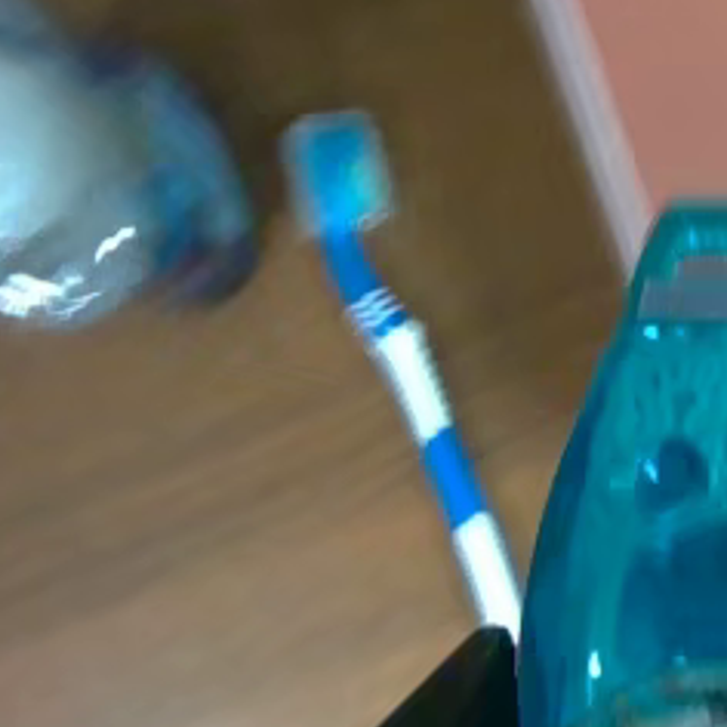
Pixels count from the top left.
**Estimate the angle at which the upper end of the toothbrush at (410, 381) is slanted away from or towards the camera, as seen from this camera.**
towards by 5 degrees

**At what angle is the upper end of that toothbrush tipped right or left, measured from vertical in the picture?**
left by 23 degrees

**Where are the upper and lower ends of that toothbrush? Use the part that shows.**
(301, 119) and (517, 635)

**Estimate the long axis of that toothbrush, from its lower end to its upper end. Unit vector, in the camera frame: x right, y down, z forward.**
(-0.37, -0.93, -0.05)

